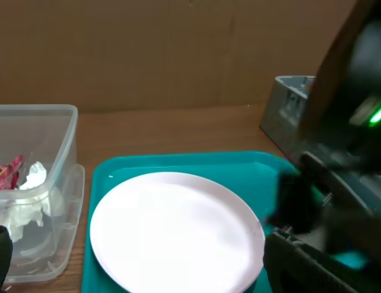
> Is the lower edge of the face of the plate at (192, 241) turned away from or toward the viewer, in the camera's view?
toward
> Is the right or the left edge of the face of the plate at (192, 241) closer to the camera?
left
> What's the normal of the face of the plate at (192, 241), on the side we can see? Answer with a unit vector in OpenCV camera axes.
(0.10, -0.86, -0.51)
